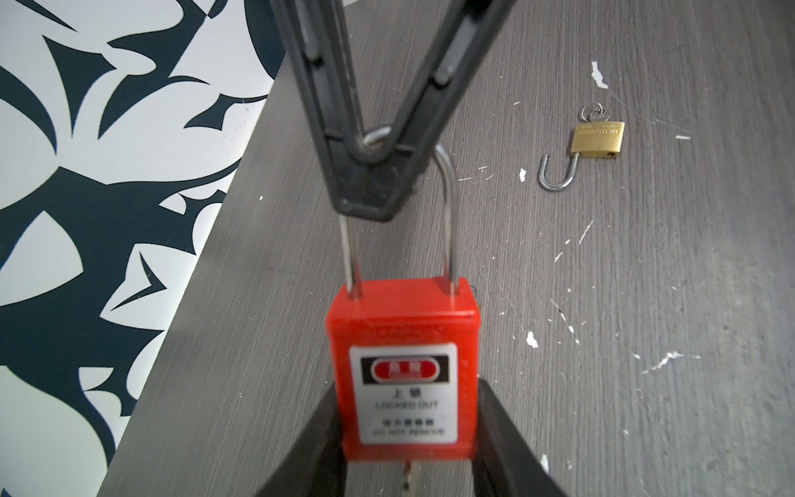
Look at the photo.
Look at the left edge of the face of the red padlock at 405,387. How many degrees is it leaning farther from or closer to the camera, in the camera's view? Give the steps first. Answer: Normal (right, down, forward): (-0.06, 0.28, -0.96)
Result: 3° farther.
